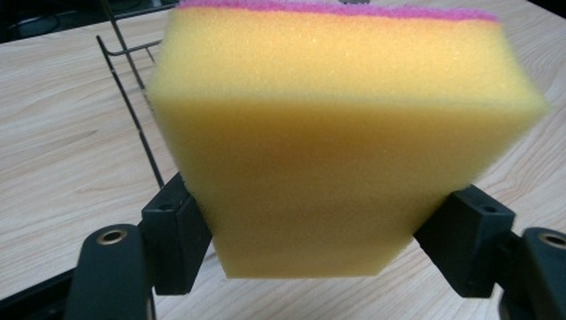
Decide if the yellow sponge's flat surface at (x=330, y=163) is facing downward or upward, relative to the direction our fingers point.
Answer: Down.
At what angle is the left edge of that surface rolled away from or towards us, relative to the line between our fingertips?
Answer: Towards by 1°.
